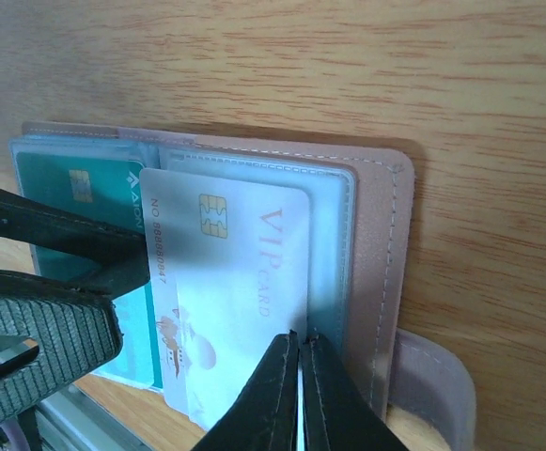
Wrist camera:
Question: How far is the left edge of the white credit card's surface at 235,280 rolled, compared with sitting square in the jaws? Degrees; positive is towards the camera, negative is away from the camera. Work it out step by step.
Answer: Normal (right, down, forward): (-0.54, 0.25, -0.80)
Line between the fingertips: (1.00, 0.00, -0.08)
Result: -28

